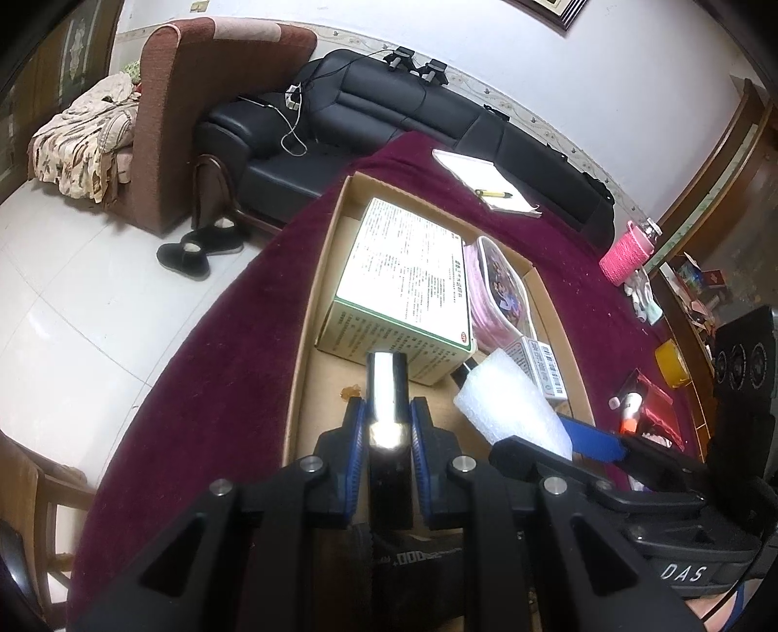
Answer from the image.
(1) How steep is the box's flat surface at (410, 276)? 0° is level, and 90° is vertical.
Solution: 3 degrees.
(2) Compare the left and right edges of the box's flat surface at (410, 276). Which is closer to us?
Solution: The left edge.
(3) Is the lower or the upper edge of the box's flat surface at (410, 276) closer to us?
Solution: The lower edge.
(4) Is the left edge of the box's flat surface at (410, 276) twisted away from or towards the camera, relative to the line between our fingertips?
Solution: Towards the camera.
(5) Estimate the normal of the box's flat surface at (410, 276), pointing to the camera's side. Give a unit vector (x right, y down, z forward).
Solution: x=0.40, y=-0.57, z=-0.72
